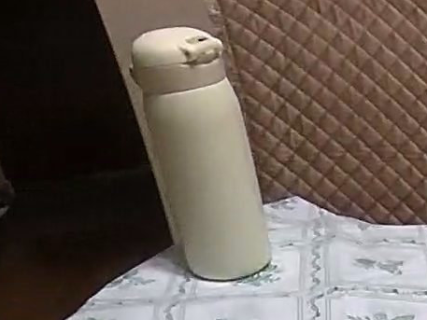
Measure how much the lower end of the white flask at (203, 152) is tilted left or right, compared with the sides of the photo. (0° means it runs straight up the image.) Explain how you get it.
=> Ends: lower (228, 279); upper (171, 27)
Result: 13 degrees right
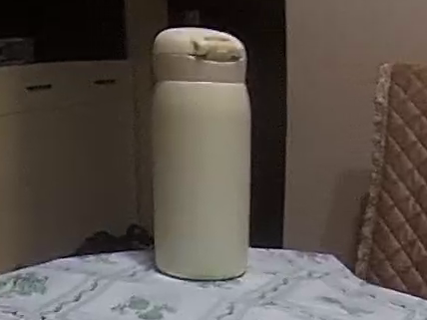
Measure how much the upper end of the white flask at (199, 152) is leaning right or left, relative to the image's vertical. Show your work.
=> Ends: upper (196, 28); lower (199, 279)
Result: 1 degree left
